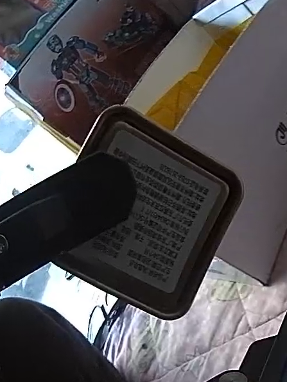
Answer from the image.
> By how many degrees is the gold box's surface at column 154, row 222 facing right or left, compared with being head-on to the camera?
3 deg right.
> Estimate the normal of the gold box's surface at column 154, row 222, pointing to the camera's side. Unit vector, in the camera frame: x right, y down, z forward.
(0.02, 0.05, -1.00)
